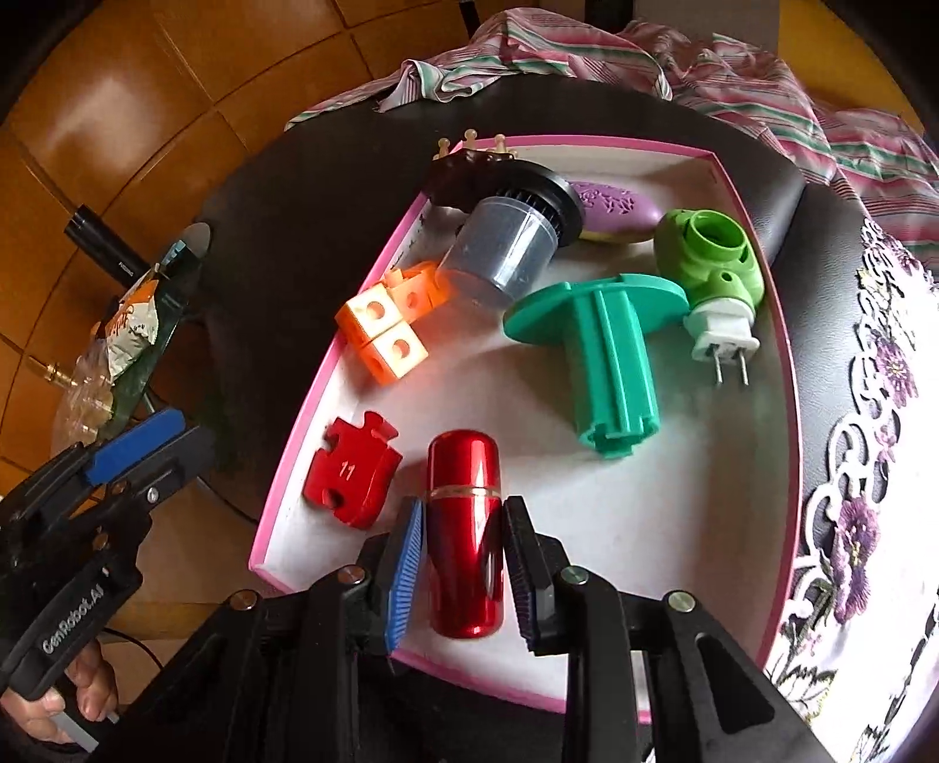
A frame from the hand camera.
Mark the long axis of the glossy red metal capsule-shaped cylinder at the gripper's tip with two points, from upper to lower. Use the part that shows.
[464, 429] and [464, 639]
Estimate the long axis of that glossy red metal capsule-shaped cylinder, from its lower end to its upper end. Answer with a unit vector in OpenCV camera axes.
[-0.01, -0.91, 0.42]
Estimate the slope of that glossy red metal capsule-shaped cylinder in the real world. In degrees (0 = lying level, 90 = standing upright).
3°.
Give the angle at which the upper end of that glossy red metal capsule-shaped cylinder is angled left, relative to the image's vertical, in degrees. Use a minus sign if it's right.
0
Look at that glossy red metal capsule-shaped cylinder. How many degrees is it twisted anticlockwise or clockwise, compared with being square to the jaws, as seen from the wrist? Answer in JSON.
{"direction": "none", "degrees": 0}
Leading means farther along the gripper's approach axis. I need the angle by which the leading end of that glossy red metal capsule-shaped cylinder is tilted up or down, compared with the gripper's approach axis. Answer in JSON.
{"direction": "up", "degrees": 55}
